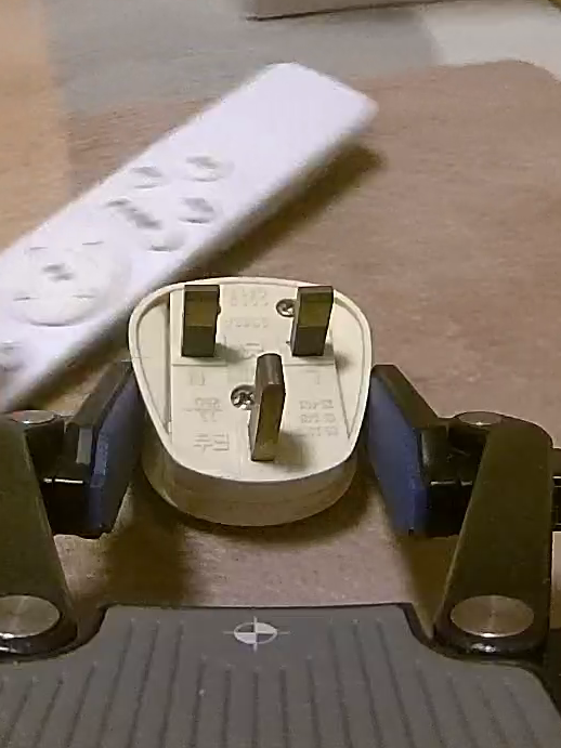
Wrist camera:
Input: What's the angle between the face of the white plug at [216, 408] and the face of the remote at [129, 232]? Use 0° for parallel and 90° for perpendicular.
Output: 8 degrees
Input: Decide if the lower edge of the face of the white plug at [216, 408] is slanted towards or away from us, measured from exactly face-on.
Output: Towards
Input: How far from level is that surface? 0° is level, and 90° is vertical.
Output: 3 degrees
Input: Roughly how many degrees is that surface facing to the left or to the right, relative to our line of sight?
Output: 0 degrees
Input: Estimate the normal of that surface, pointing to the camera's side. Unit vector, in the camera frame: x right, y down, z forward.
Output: x=0.06, y=-0.63, z=-0.77
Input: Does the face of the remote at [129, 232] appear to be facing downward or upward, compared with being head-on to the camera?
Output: Up
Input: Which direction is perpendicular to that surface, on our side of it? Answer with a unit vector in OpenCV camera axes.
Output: x=0.00, y=-0.52, z=-0.85
